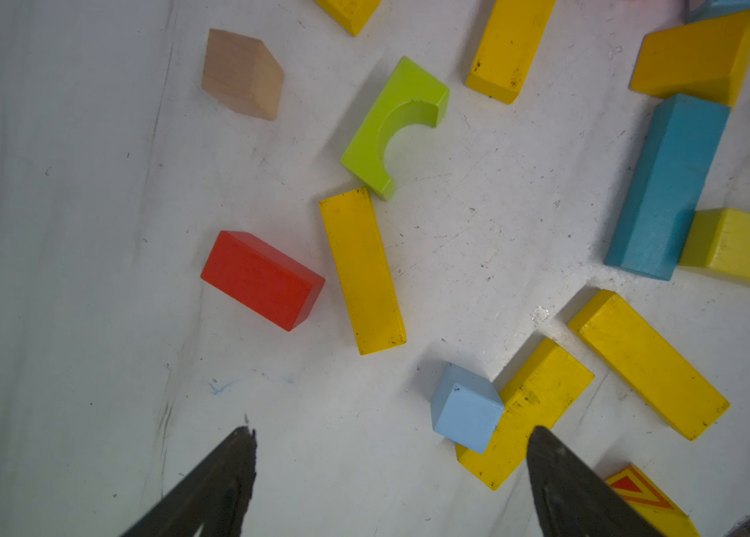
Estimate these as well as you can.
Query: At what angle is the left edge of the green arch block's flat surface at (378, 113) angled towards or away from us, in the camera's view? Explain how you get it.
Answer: Normal (right, down, forward): (-0.06, 0.11, -0.99)
Result: away by 3 degrees
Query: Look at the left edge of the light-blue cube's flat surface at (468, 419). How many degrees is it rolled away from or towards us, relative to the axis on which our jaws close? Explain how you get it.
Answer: Normal (right, down, forward): (-0.09, 0.09, -0.99)
Line between the fingertips: (1.00, 0.00, -0.02)
Result: away by 4 degrees
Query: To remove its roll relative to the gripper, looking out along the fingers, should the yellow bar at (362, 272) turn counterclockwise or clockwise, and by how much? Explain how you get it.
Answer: Ends: upper (340, 194); lower (385, 350)
Axis, lower to upper (right, down, forward): (-0.29, -0.95, -0.07)
Fingers: (0.02, -0.45, 0.89)
Result: turn it CW by 18 degrees
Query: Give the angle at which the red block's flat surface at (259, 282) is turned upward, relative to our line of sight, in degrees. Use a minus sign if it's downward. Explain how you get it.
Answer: Normal (right, down, forward): (-0.06, 0.10, -0.99)
Result: -9
